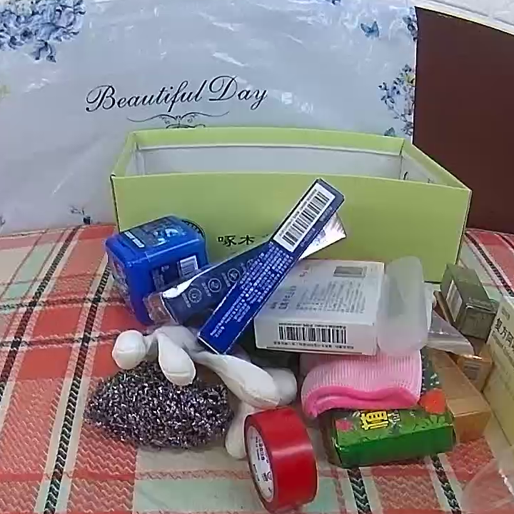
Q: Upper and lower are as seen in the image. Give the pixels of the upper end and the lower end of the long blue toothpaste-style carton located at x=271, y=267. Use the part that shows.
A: x=333, y=187 and x=208, y=348
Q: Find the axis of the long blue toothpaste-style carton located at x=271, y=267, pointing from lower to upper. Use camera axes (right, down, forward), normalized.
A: (0.59, -0.77, 0.22)
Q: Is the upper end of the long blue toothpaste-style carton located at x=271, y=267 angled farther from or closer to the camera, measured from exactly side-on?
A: farther from the camera
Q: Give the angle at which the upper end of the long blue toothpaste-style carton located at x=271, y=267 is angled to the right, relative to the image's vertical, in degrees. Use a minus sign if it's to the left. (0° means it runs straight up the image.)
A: 38
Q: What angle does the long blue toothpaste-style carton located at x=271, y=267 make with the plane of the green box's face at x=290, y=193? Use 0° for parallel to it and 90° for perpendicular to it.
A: 30 degrees
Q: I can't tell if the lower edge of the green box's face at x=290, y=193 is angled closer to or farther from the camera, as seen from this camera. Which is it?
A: farther from the camera
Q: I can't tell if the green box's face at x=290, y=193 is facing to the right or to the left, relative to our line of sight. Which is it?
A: to the right
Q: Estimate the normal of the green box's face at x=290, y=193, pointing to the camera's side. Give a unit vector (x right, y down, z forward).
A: (0.10, 0.46, -0.88)
